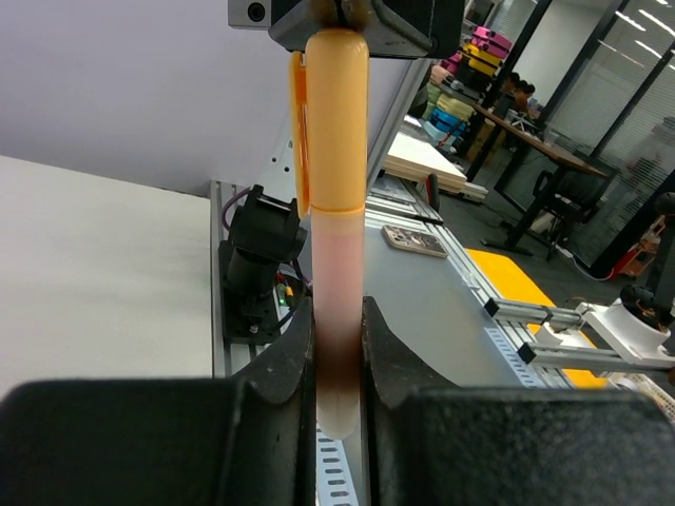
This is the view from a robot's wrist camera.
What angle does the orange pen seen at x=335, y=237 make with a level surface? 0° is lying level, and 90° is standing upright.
62°.
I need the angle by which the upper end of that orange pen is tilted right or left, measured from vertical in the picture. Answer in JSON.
{"direction": "left", "degrees": 4}
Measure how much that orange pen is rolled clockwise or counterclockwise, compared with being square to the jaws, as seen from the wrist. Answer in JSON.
{"direction": "counterclockwise", "degrees": 3}
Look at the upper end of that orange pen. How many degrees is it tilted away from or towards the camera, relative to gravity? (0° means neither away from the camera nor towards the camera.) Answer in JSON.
{"direction": "away", "degrees": 8}
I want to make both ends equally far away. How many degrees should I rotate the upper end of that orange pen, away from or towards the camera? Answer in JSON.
{"turn": "away", "degrees": 21}
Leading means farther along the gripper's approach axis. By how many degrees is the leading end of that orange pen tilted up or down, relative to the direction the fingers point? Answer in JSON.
{"direction": "up", "degrees": 59}
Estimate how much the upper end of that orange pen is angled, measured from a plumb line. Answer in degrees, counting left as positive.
27
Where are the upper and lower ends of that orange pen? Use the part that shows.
x=321, y=29 and x=348, y=437
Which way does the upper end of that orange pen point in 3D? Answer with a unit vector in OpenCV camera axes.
[-0.06, -0.94, -0.32]
